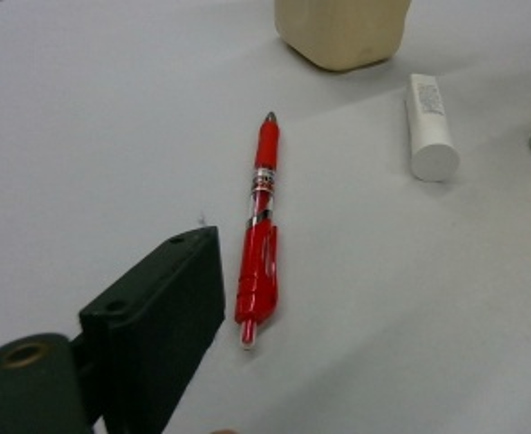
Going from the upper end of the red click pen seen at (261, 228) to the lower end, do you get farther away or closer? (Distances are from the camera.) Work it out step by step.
Ends: lower (252, 346); upper (270, 112)
Axis, upper to lower (right, down, forward): x=-0.05, y=0.75, z=-0.66
Result: Closer

